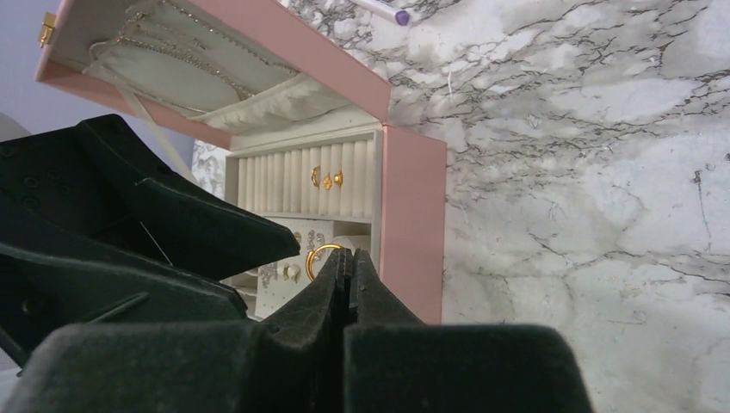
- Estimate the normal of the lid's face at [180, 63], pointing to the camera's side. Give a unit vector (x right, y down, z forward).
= x=-0.17, y=0.97, z=-0.16
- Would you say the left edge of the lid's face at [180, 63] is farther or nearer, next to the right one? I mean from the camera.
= farther
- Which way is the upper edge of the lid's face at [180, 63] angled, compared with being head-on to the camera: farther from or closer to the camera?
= closer
